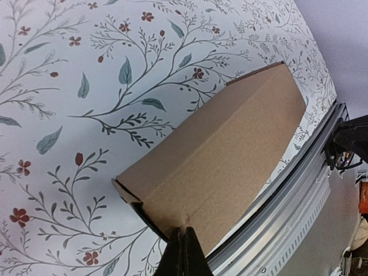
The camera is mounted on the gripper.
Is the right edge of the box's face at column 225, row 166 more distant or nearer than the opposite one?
more distant
